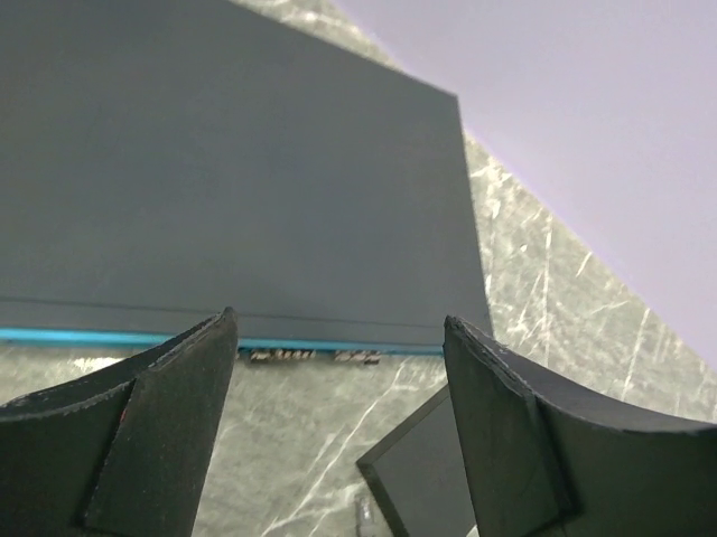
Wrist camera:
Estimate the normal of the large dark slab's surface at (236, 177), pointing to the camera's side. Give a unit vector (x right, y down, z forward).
[0.52, -0.27, -0.81]
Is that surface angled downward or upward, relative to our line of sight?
Upward
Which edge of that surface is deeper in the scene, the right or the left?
The right edge
